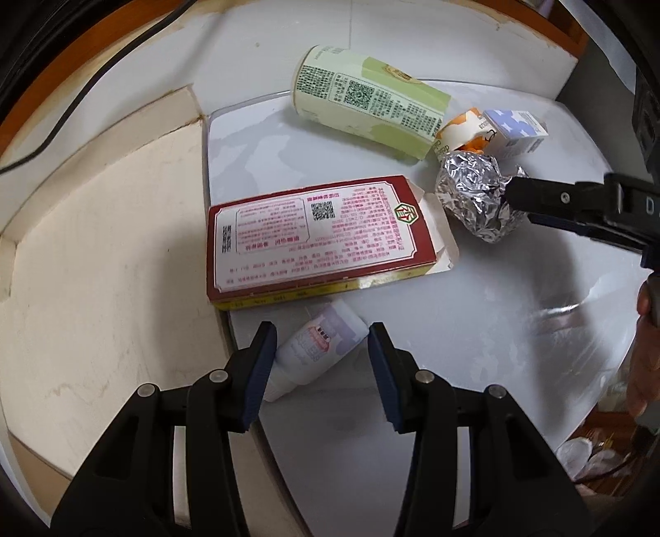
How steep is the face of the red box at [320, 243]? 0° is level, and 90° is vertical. 2 deg
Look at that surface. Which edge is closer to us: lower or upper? lower
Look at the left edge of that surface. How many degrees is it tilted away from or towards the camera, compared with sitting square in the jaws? away by 1 deg
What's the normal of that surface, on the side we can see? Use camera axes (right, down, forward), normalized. (0.01, -0.29, -0.96)
